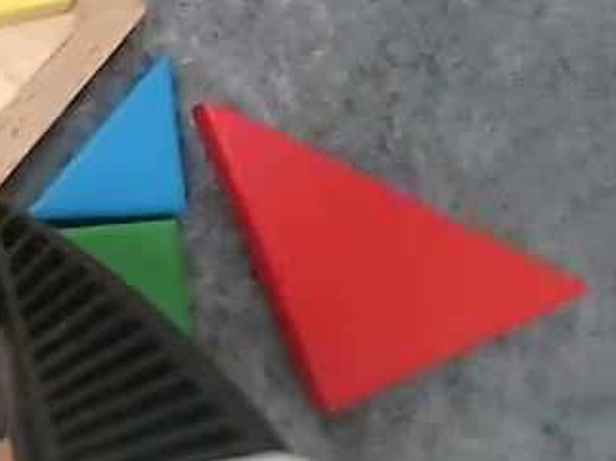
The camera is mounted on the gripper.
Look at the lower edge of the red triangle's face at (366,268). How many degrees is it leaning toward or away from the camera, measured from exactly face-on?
toward the camera by 4 degrees
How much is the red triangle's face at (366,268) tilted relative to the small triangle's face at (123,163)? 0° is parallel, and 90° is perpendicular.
1 degree
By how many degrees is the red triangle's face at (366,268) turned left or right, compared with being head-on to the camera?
right by 32 degrees
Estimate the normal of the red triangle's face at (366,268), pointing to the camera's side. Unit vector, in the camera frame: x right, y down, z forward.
x=0.48, y=-0.10, z=-0.87
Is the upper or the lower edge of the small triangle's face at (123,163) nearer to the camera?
the lower edge
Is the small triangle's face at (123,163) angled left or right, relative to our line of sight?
right
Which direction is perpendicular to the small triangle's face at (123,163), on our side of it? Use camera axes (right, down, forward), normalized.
x=0.47, y=-0.10, z=-0.88
